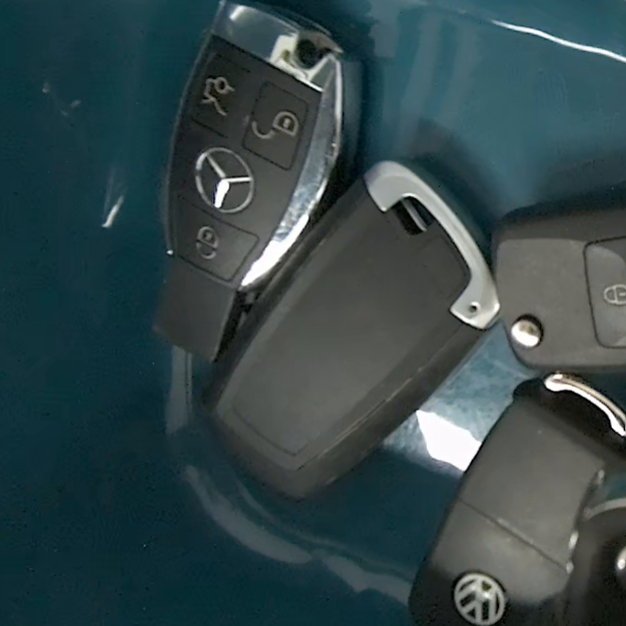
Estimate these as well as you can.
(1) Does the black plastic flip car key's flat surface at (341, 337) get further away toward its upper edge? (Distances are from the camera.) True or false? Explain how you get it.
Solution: Normal (right, down, forward): [-0.53, 0.21, -0.82]
Result: False.
